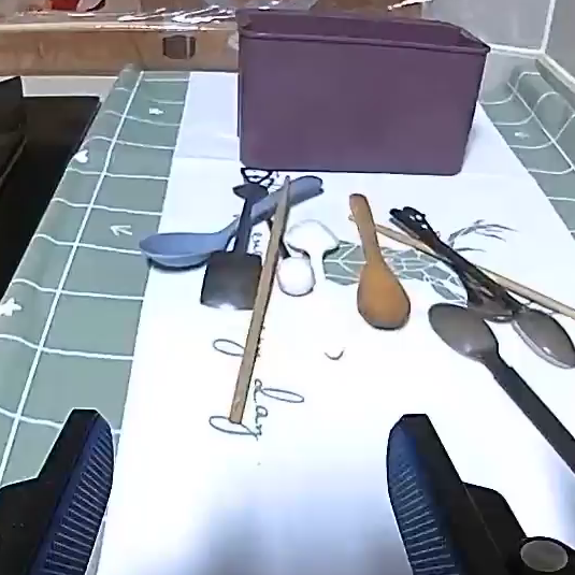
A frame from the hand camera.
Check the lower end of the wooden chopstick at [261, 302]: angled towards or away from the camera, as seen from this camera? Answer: towards the camera
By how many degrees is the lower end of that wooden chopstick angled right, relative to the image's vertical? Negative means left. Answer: -13
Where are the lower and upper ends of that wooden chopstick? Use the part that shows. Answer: [233, 423] and [288, 181]
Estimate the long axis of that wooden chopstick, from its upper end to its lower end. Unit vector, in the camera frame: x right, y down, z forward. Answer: (-0.12, 0.67, -0.73)
